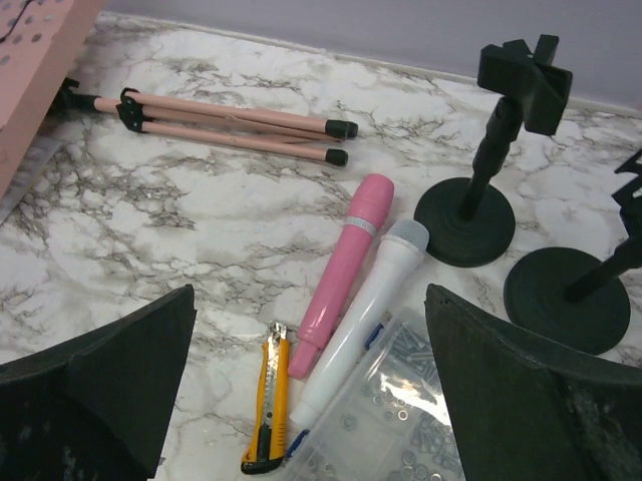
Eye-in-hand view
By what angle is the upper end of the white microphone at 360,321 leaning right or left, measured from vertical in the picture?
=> 30° right
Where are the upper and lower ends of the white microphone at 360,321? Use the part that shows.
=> 417,222 and 299,427
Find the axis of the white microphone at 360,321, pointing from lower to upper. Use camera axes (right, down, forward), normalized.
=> (0.52, -0.82, 0.24)
